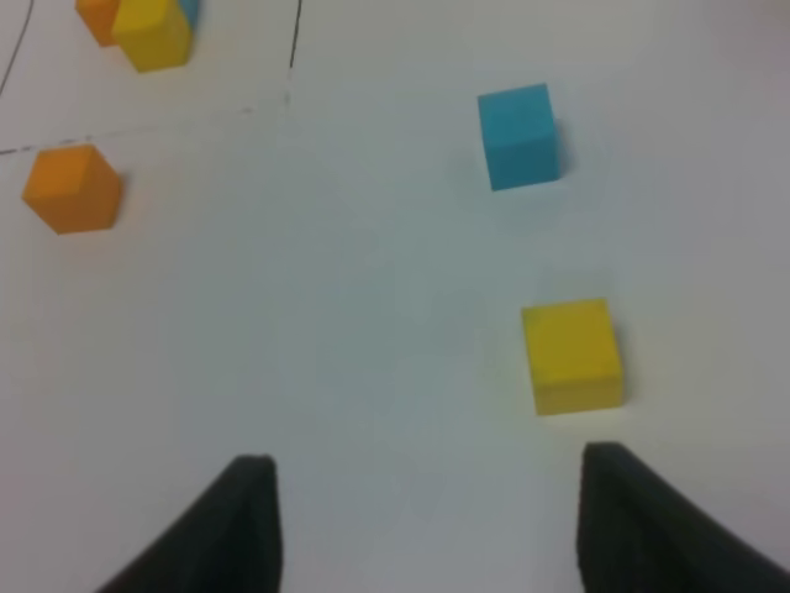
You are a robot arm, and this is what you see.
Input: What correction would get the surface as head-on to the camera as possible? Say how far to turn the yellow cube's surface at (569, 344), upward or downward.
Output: turn it down by 28°
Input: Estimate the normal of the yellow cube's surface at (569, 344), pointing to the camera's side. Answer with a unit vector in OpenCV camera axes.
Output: [-0.22, -0.52, -0.82]
